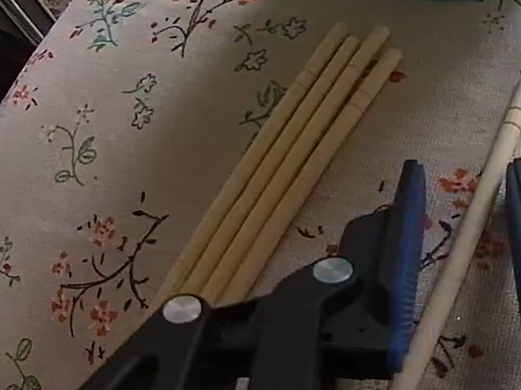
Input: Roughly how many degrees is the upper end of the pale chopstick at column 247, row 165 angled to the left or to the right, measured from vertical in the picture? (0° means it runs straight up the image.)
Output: 33 deg to the right
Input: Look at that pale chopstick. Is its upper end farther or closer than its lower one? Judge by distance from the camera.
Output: Farther
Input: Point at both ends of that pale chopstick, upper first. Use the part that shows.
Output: column 345, row 24 and column 159, row 308
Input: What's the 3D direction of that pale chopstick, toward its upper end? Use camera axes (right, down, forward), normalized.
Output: x=0.55, y=-0.83, z=0.11
